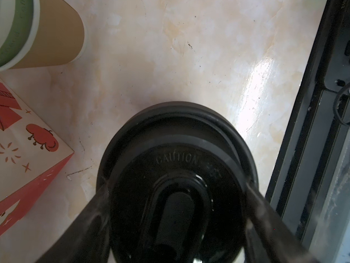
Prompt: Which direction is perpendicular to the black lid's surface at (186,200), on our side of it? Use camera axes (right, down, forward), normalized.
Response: [0.00, 0.18, -0.98]

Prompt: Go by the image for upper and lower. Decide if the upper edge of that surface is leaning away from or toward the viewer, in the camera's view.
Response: toward the viewer

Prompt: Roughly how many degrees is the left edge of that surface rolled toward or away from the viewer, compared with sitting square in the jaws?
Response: away from the viewer by 1 deg

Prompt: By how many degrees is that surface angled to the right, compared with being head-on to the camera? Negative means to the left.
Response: 4

